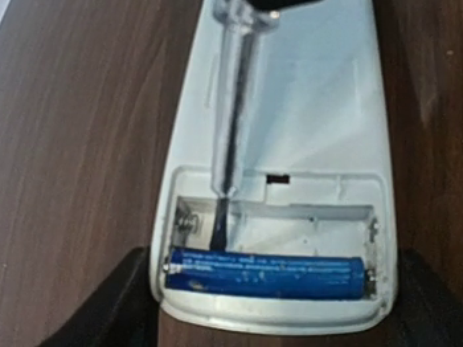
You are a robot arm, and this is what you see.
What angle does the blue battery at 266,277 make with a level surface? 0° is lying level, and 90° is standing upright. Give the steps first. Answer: Ends: right 366,279; left 167,268
Axis, left to right (right, down, forward): [0.99, 0.06, -0.11]
Up: [-0.66, -0.24, -0.71]
Result: 36°.
